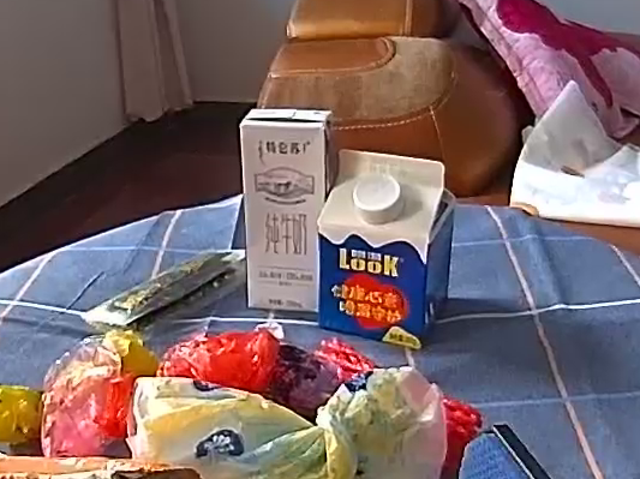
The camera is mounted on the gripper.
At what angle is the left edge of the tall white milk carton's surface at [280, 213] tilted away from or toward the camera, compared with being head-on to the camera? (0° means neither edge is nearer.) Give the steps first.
Normal (right, down, forward): x=-0.17, y=0.39, z=-0.91
Result: 13° away from the camera.
